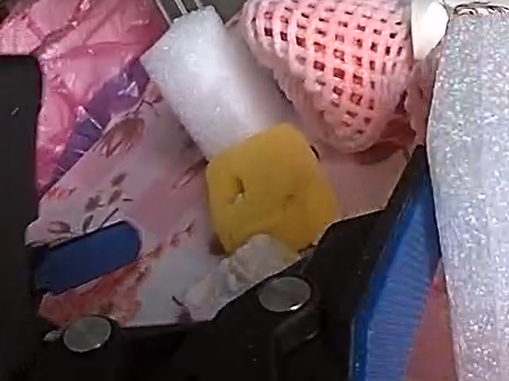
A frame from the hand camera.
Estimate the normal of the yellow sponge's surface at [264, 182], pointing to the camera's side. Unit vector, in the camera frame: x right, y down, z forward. [-0.48, -0.68, -0.56]
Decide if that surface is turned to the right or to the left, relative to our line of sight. Left
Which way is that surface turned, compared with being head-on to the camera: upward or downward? Up
